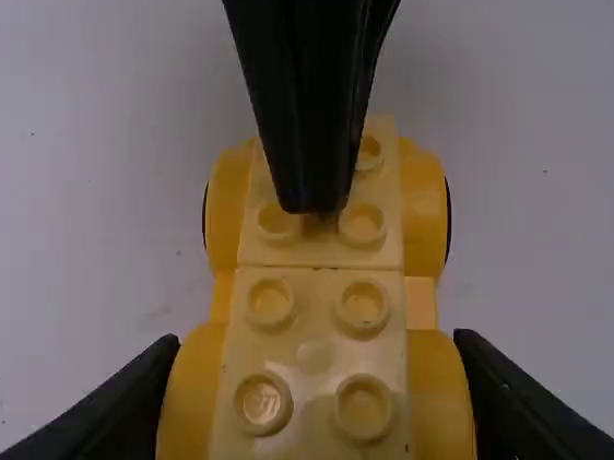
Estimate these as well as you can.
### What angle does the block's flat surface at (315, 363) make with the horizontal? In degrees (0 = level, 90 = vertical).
1 degree

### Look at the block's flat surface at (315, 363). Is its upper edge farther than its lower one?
yep

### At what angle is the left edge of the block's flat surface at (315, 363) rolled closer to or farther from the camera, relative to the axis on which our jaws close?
farther from the camera by 2 degrees

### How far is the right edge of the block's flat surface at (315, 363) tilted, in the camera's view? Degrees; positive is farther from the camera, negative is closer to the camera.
-2

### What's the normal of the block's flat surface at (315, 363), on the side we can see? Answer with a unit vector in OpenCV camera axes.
x=-0.06, y=-0.44, z=-0.90

